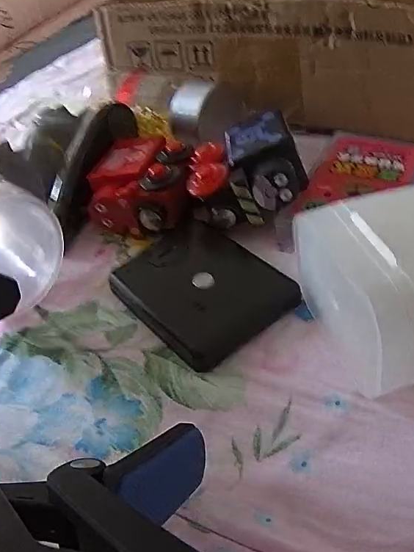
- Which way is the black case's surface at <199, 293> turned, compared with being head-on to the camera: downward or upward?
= Up.
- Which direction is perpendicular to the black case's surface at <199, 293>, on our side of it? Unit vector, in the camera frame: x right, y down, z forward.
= x=-0.17, y=-0.74, z=-0.65
